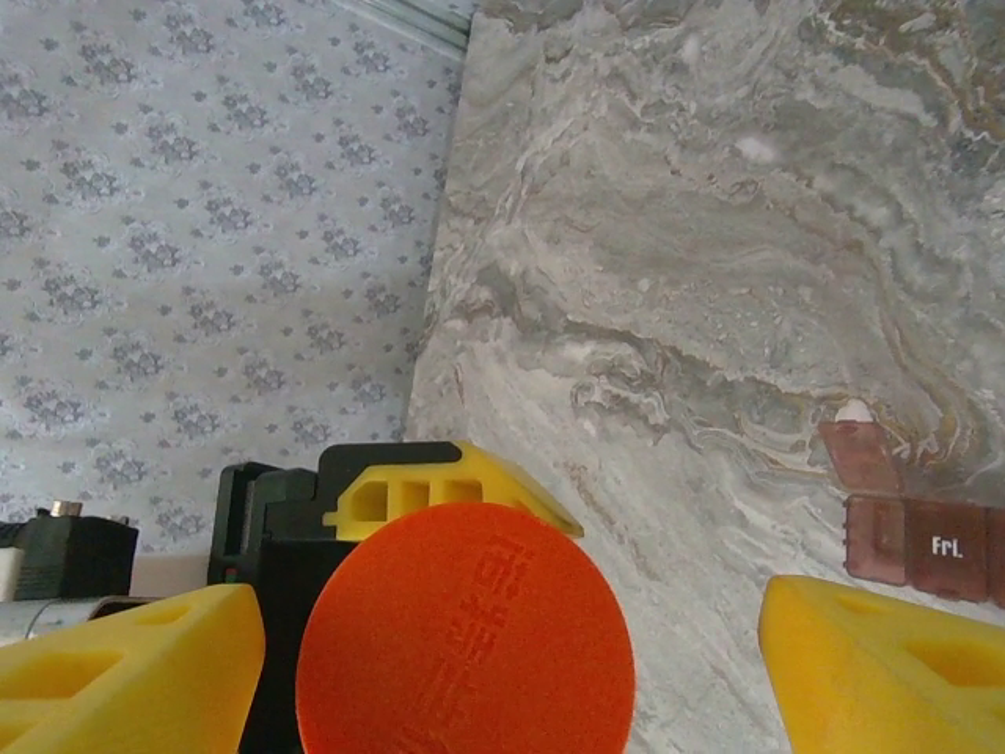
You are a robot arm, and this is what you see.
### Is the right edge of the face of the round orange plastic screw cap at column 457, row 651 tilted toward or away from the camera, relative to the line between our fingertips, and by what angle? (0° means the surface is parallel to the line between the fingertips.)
0 deg

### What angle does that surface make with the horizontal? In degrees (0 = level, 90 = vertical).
55 deg

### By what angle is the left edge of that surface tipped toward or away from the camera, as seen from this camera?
5 deg away

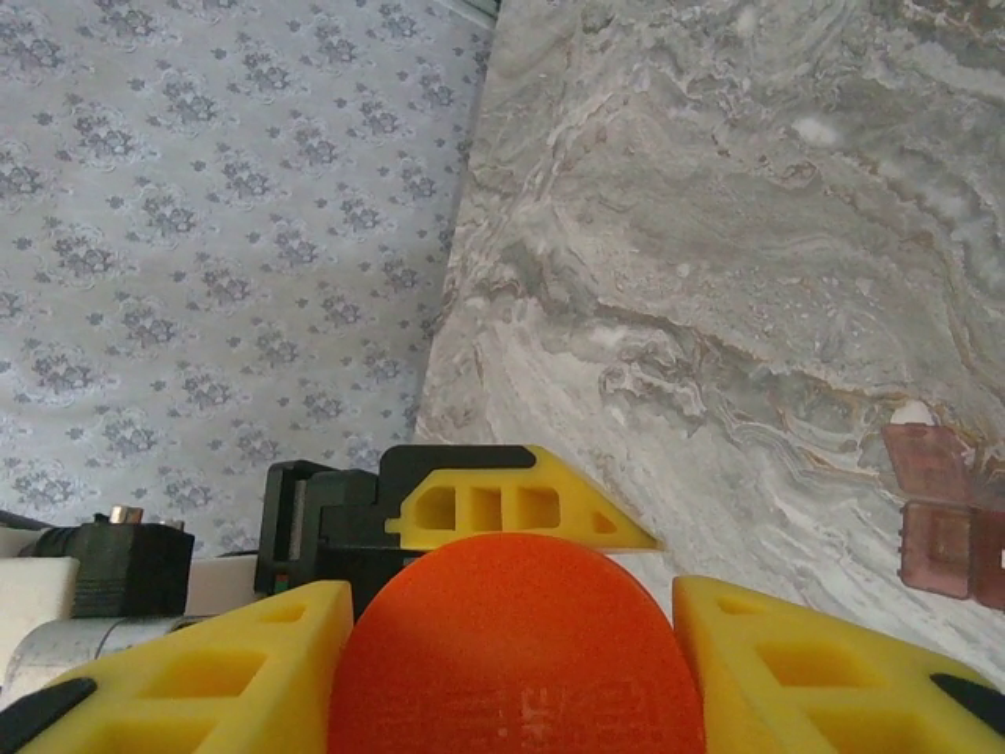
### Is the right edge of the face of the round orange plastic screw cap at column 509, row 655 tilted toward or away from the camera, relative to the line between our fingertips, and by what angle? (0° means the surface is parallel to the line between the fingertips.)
6 deg toward

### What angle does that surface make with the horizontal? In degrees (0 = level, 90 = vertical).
49 deg

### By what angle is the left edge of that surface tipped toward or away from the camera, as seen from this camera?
7 deg away

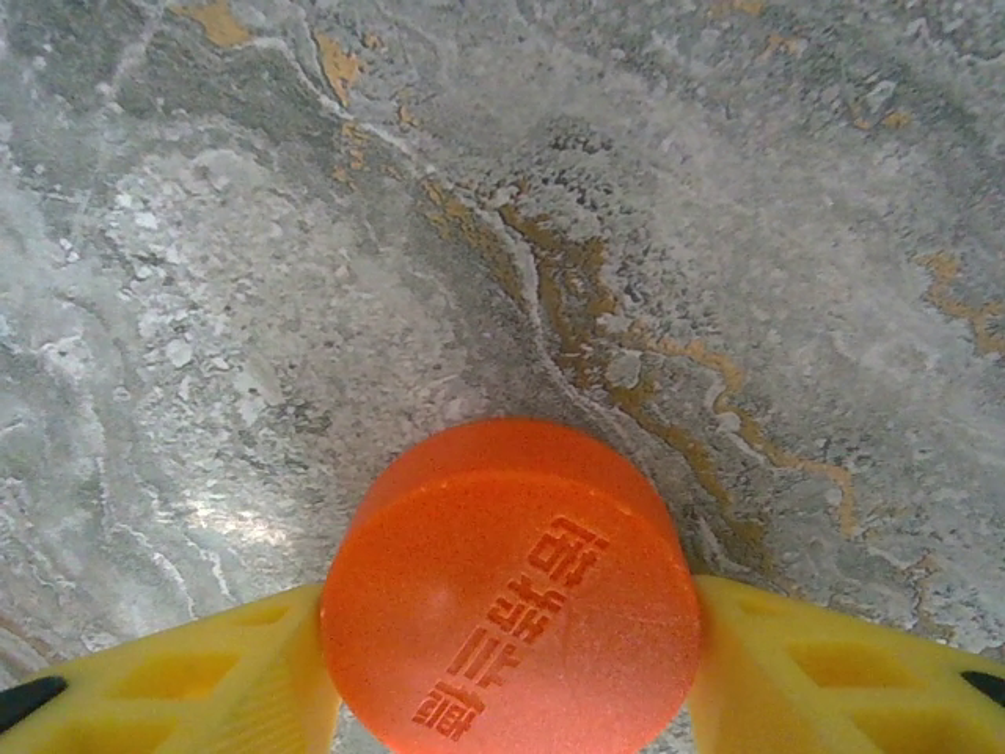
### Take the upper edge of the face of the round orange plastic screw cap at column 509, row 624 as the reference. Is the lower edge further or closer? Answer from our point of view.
further

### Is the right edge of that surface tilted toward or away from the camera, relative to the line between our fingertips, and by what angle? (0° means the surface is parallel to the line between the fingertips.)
3 deg toward

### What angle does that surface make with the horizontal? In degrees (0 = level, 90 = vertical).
1 deg

